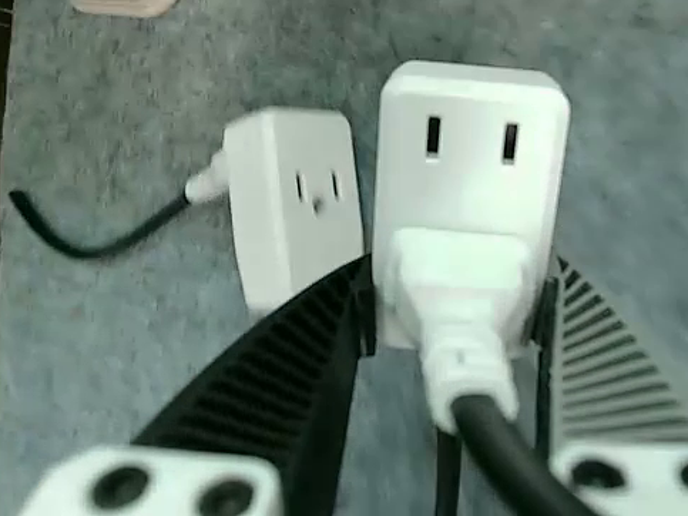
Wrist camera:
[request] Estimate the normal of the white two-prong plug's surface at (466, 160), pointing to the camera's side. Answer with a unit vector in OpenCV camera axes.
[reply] (-0.25, 0.45, -0.86)
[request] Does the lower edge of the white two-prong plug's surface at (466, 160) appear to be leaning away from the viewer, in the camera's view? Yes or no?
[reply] yes
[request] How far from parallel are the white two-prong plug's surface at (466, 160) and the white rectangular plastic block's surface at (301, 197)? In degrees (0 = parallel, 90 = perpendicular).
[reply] 64 degrees
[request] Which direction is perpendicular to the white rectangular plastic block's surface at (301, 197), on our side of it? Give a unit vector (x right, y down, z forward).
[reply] (0.70, 0.00, -0.71)
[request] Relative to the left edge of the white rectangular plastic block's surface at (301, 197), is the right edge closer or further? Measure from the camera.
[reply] further
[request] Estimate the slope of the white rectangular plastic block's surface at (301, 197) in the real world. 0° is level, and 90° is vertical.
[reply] 82 degrees
